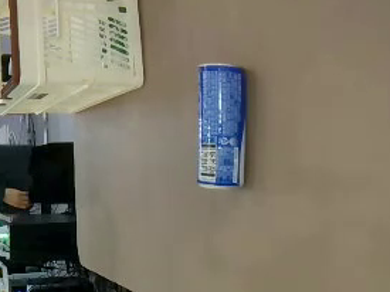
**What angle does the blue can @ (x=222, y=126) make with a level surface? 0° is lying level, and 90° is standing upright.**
2°

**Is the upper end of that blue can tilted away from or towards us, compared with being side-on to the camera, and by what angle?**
away from us by 2°

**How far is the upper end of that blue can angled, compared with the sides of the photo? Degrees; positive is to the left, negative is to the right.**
-2

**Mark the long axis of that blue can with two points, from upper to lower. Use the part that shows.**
(x=223, y=64) and (x=219, y=188)

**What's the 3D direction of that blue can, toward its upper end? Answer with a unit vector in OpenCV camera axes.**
(0.05, -1.00, -0.01)

